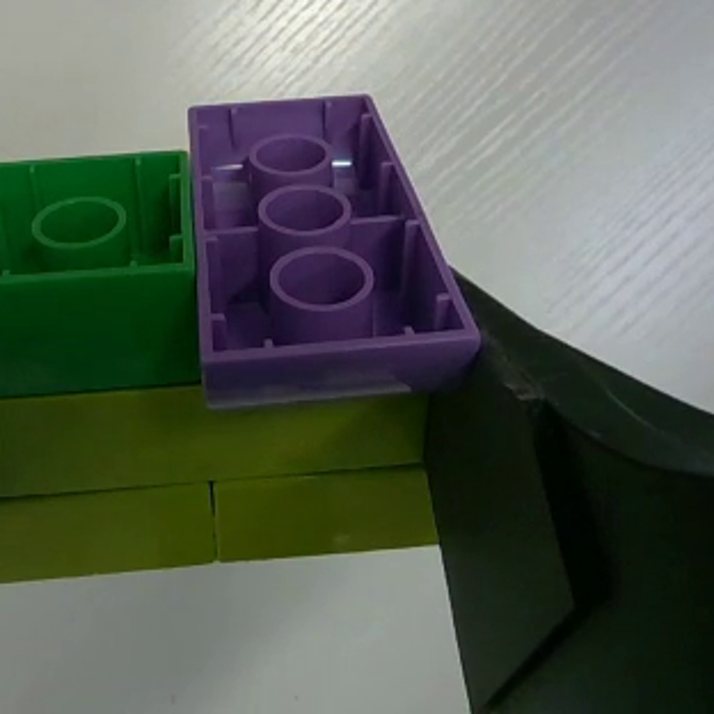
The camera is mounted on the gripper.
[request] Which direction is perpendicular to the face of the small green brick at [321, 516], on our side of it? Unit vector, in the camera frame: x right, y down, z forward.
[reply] (0.13, 0.55, -0.82)
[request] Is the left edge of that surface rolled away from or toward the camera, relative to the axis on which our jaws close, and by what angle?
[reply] toward by 1°
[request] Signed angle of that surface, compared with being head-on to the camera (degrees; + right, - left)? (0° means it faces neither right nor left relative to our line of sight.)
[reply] 7
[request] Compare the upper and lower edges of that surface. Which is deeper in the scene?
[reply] lower
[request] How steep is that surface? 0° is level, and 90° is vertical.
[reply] 21°
